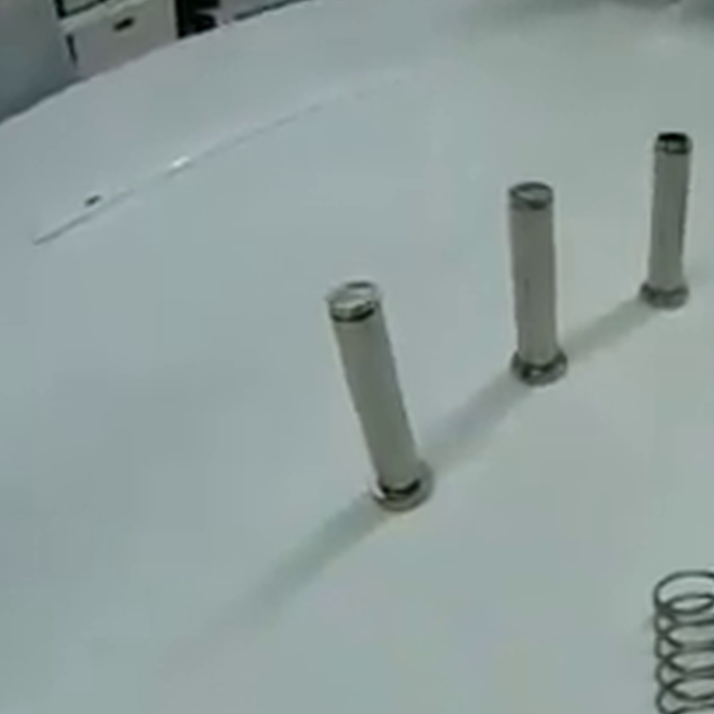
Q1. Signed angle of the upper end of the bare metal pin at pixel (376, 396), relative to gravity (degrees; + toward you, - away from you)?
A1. 1

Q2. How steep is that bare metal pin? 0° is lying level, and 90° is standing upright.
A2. 89°.

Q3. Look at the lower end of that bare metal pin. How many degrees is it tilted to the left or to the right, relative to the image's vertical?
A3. Right by 16°.

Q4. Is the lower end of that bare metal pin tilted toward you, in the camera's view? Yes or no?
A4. No.

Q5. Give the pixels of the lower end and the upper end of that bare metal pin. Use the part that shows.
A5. (410, 508) and (348, 282)

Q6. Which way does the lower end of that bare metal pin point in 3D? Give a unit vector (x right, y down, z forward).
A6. [0.23, 0.79, 0.57]

